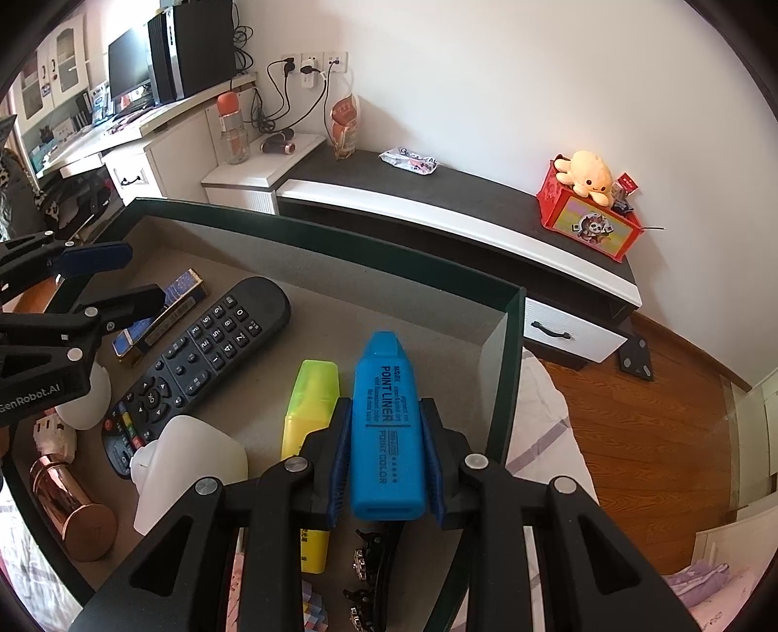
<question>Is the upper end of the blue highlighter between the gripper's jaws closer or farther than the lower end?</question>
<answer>farther</answer>
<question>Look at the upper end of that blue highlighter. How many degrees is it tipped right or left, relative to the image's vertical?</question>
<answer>left by 3 degrees</answer>
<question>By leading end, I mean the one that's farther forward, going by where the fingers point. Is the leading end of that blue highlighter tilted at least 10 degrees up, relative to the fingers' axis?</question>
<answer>yes</answer>
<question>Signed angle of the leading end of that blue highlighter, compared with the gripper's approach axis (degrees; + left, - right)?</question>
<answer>2</answer>
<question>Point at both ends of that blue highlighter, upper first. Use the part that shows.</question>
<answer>column 381, row 331 and column 392, row 521</answer>
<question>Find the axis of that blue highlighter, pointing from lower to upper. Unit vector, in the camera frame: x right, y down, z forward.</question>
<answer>x=-0.05, y=-0.55, z=0.84</answer>
